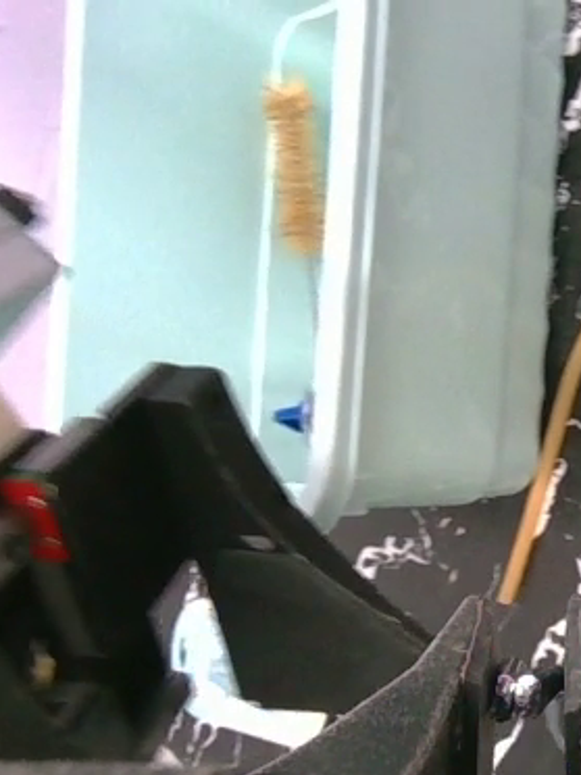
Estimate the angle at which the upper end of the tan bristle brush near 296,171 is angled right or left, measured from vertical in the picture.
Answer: left by 6 degrees
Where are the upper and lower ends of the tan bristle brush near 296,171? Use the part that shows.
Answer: 288,80 and 305,257
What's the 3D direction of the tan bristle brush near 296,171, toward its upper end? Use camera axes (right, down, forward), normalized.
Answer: (-0.08, -1.00, 0.03)
